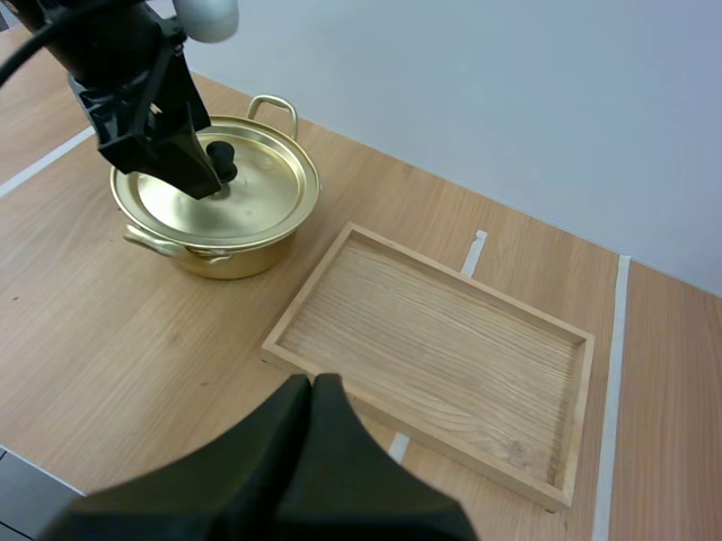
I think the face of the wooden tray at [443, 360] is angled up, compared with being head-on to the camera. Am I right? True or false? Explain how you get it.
Normal (right, down, forward): x=0.15, y=-0.57, z=-0.81
Result: true
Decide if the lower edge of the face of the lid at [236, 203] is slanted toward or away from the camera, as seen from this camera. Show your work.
Normal (right, down, forward): x=0.15, y=-0.61, z=-0.78
Result: toward the camera
